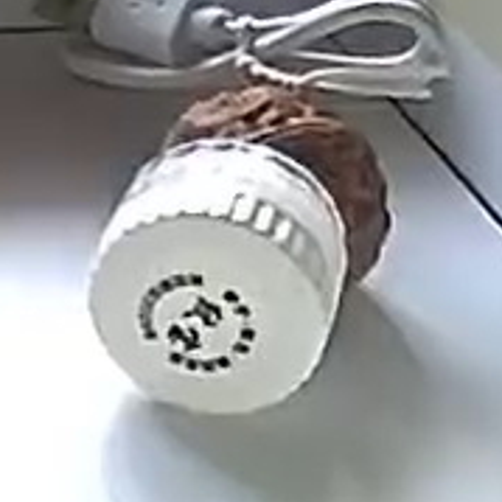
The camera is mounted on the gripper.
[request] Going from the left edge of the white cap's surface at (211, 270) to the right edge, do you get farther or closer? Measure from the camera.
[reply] Closer
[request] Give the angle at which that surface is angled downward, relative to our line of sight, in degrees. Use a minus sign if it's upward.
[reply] 30
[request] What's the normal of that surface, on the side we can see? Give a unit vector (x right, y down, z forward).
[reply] (-0.14, 0.48, -0.87)
